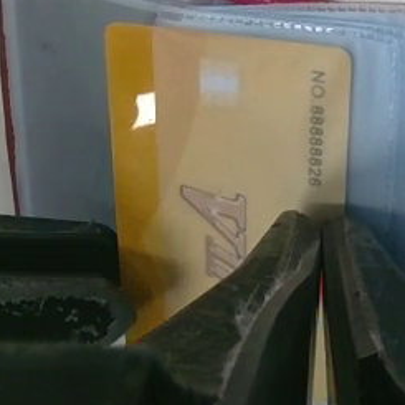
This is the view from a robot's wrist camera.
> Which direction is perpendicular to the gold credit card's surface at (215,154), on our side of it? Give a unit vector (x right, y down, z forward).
[-0.60, 0.29, -0.75]
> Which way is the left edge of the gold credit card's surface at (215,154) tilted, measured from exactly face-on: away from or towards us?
away
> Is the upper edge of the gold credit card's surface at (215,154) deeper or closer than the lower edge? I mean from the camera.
closer
